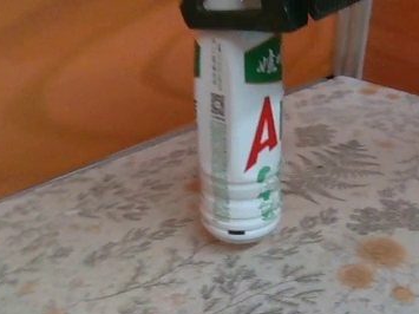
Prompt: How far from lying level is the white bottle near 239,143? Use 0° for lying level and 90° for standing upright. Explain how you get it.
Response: Ends: upper 238,30; lower 240,243
Axis, lower to upper (right, down, forward): (-0.05, -0.87, -0.49)
Up: (-0.06, -0.90, -0.43)
Result: 86°

